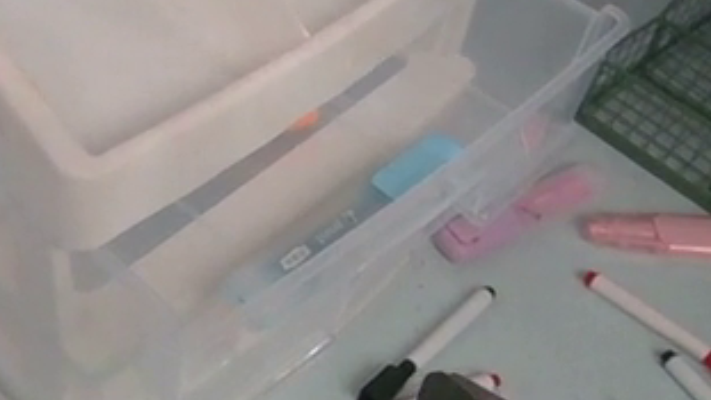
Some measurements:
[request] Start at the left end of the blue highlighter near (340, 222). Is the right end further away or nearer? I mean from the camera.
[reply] Further away
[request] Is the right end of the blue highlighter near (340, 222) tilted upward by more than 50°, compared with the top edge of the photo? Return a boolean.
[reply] False
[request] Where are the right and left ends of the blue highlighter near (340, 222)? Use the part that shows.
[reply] (456, 139) and (230, 301)
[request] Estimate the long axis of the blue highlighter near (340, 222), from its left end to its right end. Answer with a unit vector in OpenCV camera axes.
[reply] x=0.70, y=-0.50, z=0.51
